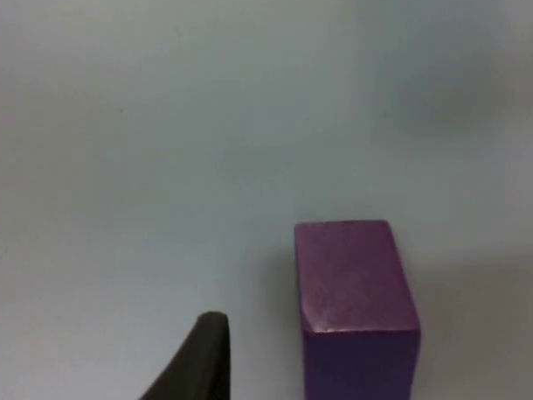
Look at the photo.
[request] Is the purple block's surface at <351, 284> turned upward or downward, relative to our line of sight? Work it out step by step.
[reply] Normal (right, down, forward): x=-0.04, y=-0.78, z=-0.62
Result: up
